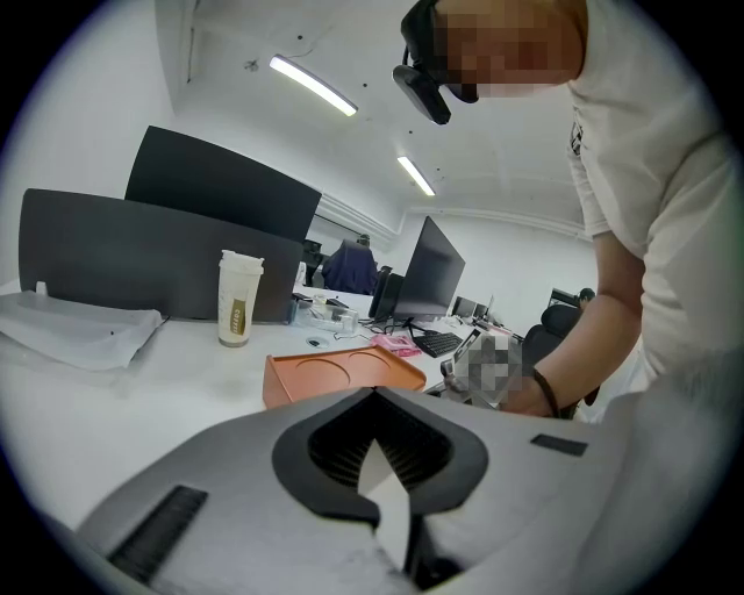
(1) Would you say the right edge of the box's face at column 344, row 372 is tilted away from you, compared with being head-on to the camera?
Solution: yes
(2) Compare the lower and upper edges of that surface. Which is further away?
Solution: upper
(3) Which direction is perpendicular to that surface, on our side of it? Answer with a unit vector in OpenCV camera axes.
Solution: x=0.32, y=-0.93, z=-0.17
